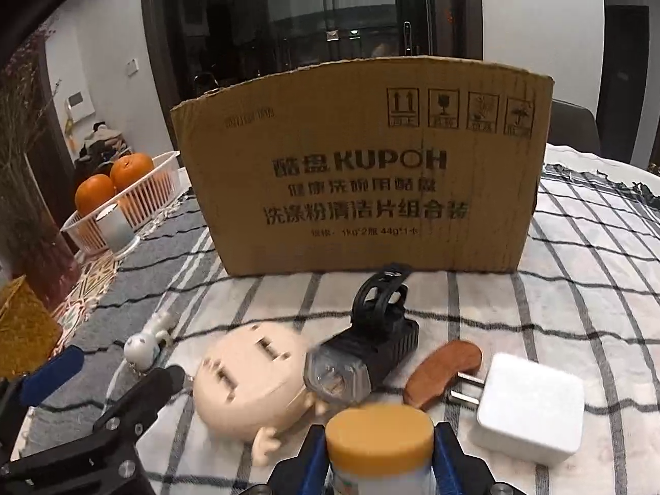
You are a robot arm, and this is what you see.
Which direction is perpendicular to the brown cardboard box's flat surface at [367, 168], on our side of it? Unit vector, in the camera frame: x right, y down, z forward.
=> x=-0.17, y=0.58, z=-0.80
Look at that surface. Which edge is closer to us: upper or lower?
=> upper
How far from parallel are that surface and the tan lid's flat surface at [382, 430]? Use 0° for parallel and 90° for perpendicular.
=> 64°
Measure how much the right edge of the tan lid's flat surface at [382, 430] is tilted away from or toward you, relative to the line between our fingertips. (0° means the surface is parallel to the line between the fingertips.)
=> 2° toward
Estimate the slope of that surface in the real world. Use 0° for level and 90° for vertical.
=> 25°
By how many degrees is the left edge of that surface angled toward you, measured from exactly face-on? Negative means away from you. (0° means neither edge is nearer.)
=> -1
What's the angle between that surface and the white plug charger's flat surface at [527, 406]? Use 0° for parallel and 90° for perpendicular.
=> 26°
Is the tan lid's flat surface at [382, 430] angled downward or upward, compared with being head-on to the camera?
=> up
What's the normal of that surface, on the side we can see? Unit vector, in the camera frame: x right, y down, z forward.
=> x=-0.07, y=-0.99, z=-0.15
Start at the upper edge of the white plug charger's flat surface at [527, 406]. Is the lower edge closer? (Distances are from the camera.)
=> yes
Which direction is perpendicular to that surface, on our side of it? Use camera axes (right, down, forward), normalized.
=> x=-0.17, y=-0.81, z=-0.55
